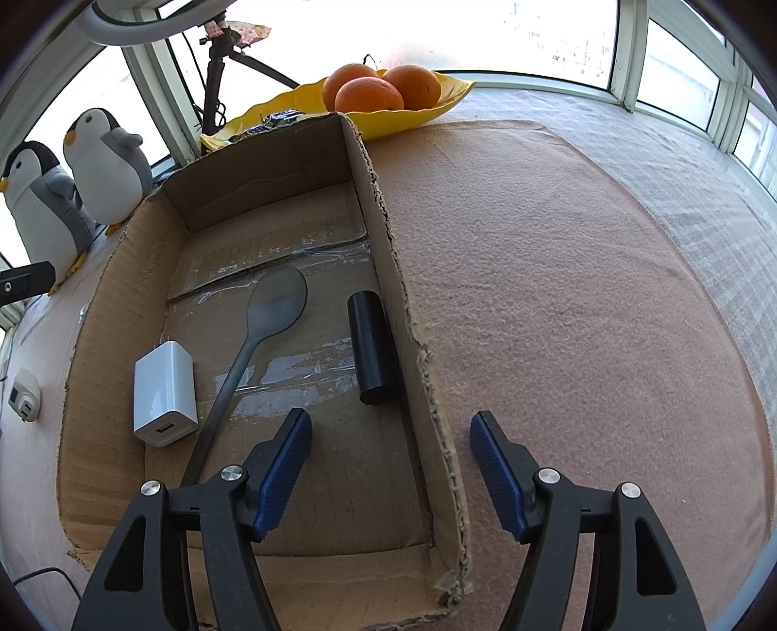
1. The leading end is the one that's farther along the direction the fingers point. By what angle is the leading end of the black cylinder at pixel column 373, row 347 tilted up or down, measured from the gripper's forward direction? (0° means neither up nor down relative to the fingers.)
Up by 42°.
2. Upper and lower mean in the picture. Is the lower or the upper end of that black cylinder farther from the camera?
The upper end.
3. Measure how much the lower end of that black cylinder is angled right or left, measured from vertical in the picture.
Right by 8°.
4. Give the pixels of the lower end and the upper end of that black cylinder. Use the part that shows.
column 381, row 404 and column 365, row 290
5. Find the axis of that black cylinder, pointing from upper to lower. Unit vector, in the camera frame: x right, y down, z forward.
[0.15, 0.79, -0.60]
